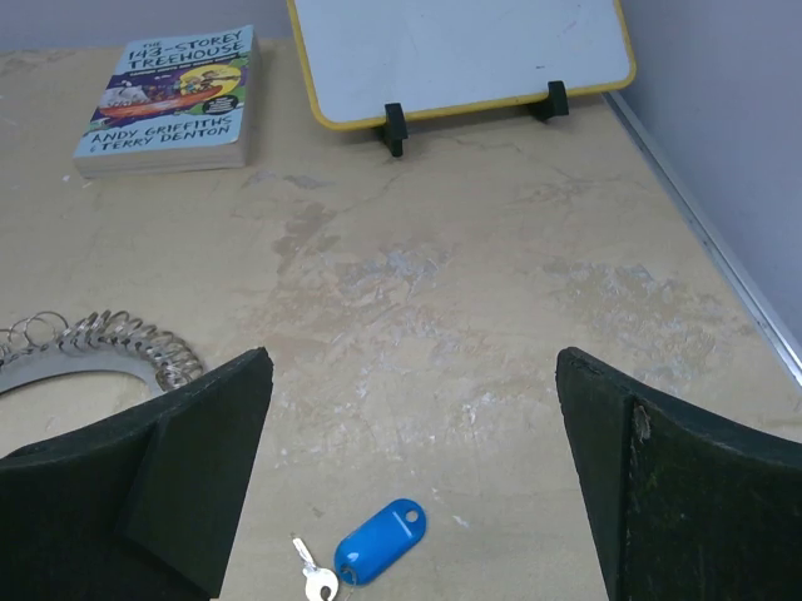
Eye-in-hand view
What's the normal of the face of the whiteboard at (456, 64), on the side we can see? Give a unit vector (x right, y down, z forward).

[0.16, -0.08, -0.98]

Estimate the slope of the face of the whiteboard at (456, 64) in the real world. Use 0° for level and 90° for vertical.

34 deg

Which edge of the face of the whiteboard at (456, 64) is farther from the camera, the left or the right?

right

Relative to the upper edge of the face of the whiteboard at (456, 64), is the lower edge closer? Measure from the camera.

yes

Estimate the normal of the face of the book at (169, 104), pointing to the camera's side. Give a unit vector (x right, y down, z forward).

[-0.04, -0.61, -0.79]

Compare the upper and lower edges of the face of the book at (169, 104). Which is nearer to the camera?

lower

